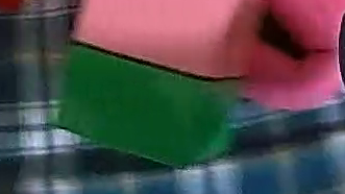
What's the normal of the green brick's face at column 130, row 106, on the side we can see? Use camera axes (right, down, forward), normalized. [-0.28, 0.26, -0.92]
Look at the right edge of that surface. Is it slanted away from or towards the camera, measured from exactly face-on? Towards.
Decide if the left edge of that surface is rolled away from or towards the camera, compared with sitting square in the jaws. Away.
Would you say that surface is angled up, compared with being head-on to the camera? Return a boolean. False
